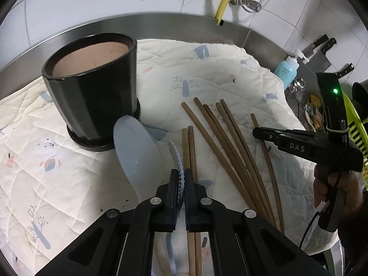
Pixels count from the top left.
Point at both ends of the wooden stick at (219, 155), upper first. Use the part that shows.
(182, 102) and (253, 209)
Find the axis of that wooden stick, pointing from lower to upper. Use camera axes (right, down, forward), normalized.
[-0.49, -0.79, 0.36]
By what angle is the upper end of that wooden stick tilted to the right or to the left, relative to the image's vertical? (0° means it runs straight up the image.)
left by 34°
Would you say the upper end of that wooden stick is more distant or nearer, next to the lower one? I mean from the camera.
more distant
